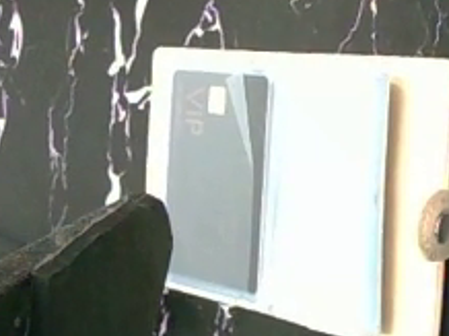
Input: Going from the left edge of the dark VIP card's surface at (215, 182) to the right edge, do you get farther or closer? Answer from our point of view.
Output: Closer.
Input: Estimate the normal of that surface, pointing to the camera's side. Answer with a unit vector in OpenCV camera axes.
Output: x=-0.73, y=0.05, z=-0.68
